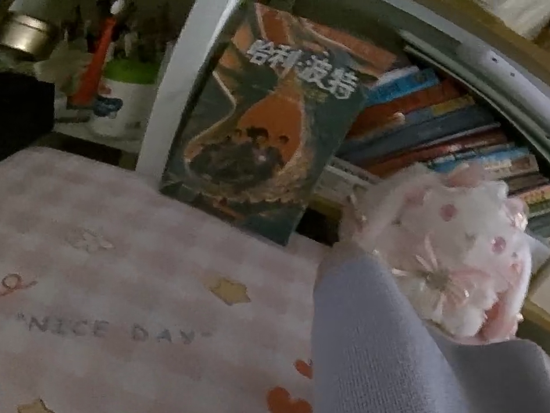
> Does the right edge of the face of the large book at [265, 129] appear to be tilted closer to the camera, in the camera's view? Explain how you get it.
Normal (right, down, forward): (-0.27, 0.09, -0.96)
Result: yes
